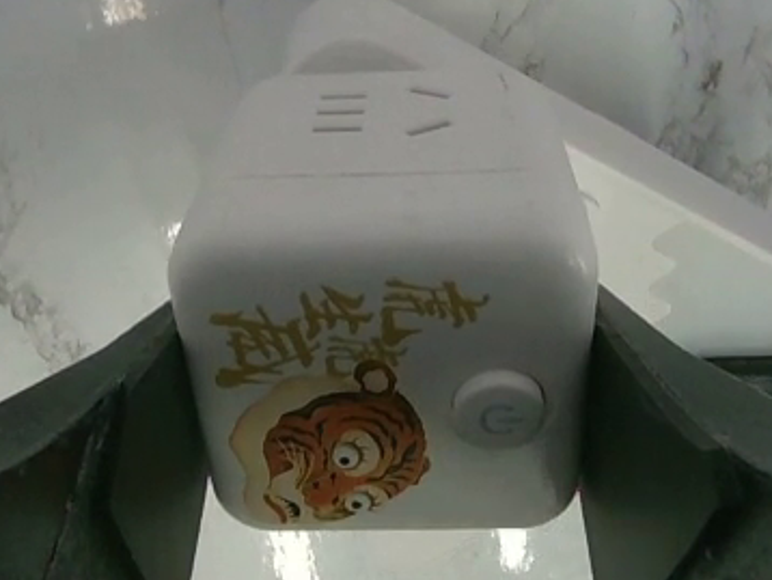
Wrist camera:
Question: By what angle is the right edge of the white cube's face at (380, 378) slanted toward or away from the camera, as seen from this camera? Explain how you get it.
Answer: Normal (right, down, forward): x=-0.03, y=0.55, z=-0.83
Result: toward the camera by 2 deg

